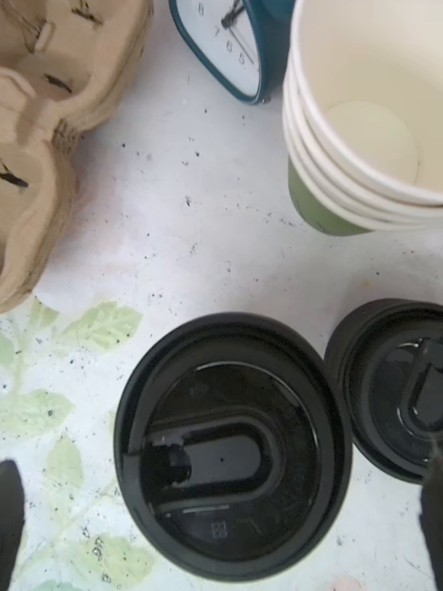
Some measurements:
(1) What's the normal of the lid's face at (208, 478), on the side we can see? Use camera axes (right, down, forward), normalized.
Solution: x=-0.04, y=-0.06, z=-1.00
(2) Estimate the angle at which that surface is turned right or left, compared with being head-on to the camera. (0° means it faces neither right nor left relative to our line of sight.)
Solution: 4 degrees left
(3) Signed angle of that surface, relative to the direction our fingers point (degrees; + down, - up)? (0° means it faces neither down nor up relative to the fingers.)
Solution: -36
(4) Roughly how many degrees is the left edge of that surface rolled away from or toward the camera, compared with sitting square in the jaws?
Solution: 3 degrees away
